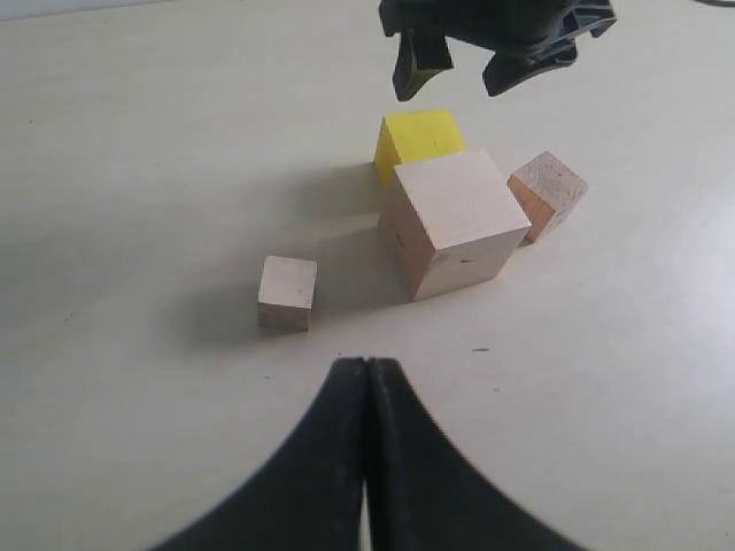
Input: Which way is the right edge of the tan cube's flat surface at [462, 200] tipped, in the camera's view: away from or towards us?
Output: away
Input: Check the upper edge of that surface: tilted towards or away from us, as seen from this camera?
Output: away
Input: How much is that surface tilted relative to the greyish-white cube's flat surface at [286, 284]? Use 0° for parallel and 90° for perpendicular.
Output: 1°
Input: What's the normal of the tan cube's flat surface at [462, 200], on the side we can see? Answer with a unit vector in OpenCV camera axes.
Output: x=0.14, y=-0.50, z=-0.85
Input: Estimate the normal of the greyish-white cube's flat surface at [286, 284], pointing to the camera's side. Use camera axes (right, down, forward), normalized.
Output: x=0.13, y=-0.49, z=-0.86
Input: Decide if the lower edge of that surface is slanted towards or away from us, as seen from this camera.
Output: towards
